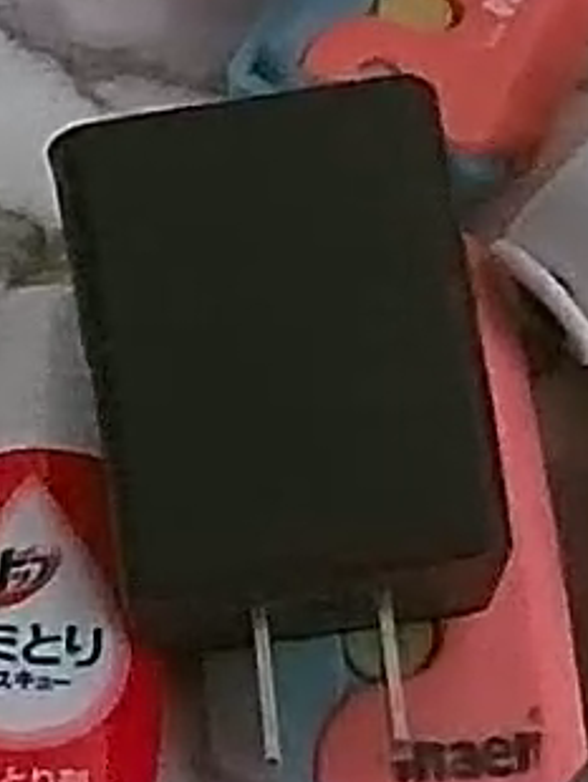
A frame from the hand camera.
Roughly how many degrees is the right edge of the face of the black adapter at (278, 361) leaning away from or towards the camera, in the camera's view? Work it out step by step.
Normal (right, down, forward): x=0.03, y=-0.30, z=-0.95
Result: Away from the camera by 1 deg.
